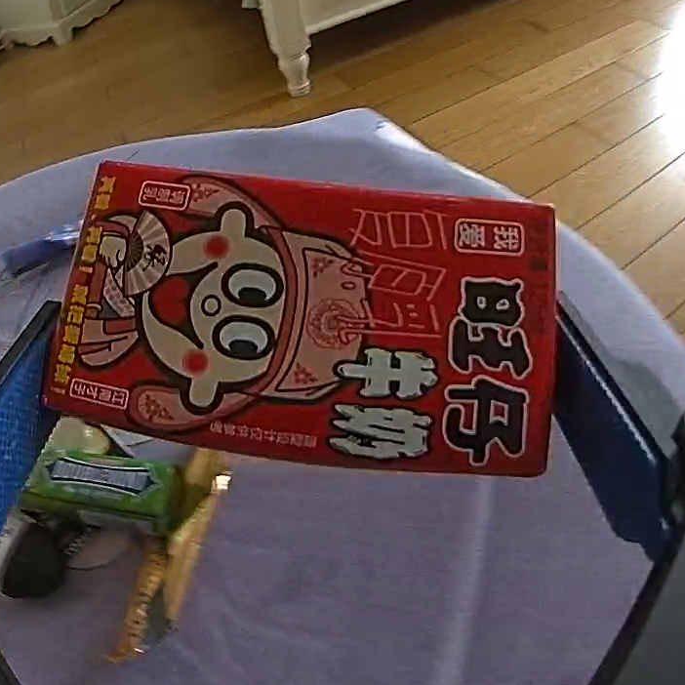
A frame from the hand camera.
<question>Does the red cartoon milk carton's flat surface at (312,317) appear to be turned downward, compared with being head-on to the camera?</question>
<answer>nope</answer>
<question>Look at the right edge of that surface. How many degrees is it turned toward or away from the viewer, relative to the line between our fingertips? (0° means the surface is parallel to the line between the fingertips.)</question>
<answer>toward by 4 deg</answer>
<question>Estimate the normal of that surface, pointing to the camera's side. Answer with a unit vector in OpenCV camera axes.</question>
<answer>[-0.01, -0.14, -0.99]</answer>
